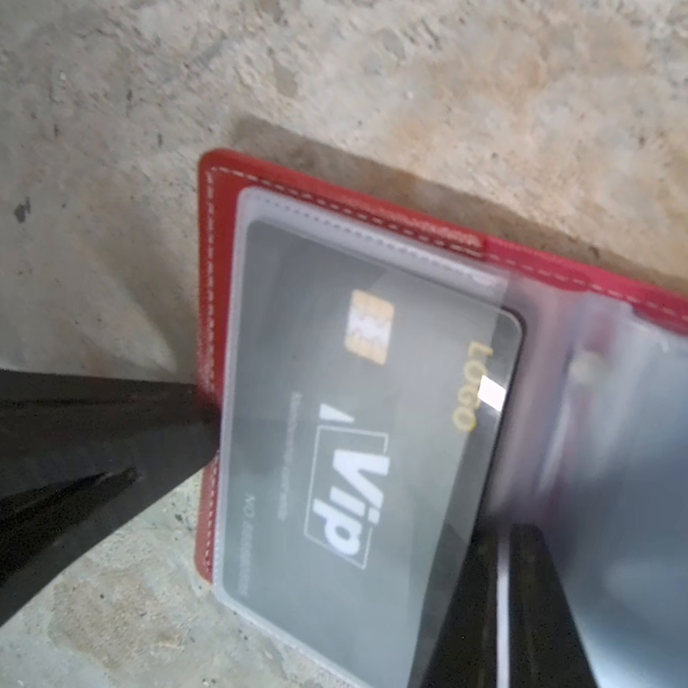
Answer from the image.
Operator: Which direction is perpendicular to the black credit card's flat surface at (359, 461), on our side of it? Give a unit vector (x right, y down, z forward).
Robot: [-0.57, 0.31, -0.76]
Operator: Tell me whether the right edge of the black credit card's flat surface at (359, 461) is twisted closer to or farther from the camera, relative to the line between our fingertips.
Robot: Closer to the camera
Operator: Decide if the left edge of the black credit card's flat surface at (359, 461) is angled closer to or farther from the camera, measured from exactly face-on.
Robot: Farther from the camera
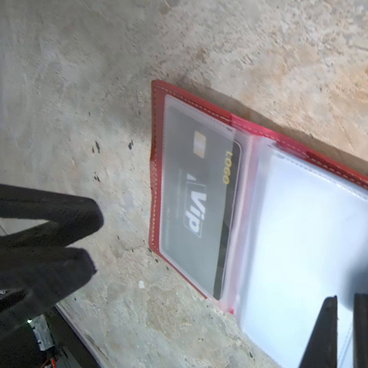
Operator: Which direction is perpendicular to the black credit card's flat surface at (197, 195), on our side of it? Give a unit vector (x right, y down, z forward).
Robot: [-0.85, 0.21, -0.48]
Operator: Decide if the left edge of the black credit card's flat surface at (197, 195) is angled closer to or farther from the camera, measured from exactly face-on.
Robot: Farther from the camera
